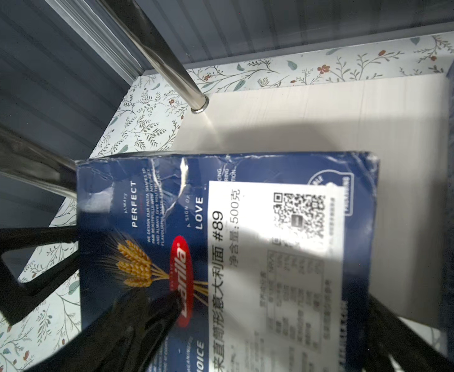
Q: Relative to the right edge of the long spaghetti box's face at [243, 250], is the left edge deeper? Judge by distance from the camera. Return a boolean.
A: true
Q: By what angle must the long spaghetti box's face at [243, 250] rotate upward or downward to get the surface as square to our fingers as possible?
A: turn it 25 degrees down
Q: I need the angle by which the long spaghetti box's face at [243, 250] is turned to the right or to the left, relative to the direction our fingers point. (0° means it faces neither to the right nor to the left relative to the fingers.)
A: 31 degrees left
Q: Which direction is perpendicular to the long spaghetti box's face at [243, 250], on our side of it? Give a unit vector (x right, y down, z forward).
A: x=-0.55, y=0.04, z=-0.83
